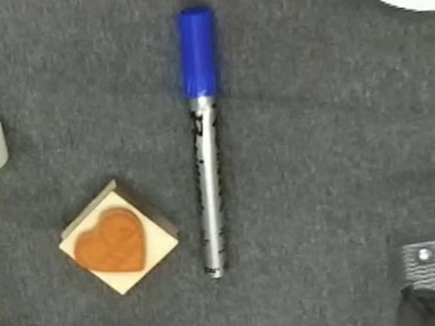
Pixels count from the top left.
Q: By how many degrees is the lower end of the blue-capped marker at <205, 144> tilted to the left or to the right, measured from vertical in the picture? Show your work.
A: Ends: lower <217, 277>; upper <194, 6>
Result: Right by 5°.
